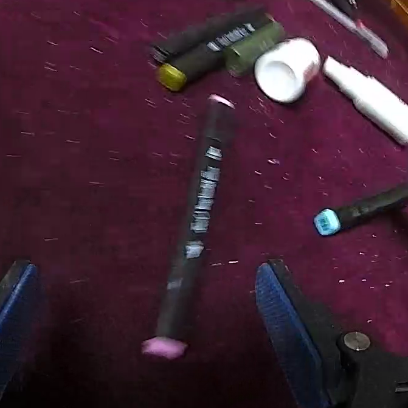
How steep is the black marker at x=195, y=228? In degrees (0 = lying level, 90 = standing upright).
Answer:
1 degree
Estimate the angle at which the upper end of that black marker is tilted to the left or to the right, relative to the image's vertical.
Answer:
to the right by 13 degrees
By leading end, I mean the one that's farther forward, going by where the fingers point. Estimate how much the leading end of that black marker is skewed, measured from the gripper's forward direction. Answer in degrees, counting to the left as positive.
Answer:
-19
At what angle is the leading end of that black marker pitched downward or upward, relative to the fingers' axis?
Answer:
upward by 38 degrees
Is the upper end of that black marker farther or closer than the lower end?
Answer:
farther
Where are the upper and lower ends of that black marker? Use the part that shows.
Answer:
x=223, y=96 and x=161, y=357
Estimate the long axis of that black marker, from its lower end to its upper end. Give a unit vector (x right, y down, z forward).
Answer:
x=0.18, y=-0.83, z=0.53
